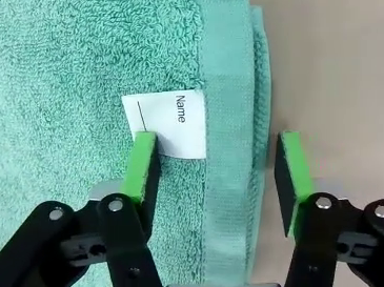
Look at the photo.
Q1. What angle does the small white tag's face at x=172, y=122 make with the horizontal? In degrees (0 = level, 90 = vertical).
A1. 2 degrees

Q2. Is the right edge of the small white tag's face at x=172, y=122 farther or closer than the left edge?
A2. Closer

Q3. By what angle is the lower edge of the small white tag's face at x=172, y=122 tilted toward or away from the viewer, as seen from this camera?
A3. Away by 26 degrees

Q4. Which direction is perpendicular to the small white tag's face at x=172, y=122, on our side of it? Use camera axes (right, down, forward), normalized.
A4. x=-0.13, y=0.48, z=-0.87

